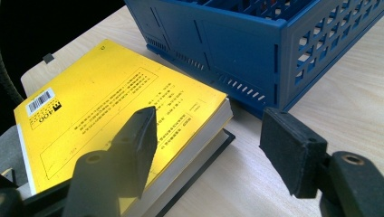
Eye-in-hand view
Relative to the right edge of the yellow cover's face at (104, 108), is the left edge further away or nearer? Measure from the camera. further away
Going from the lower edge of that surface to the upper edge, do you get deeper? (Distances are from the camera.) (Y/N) Y
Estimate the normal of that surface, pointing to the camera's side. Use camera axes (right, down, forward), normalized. (-0.33, -0.59, -0.74)
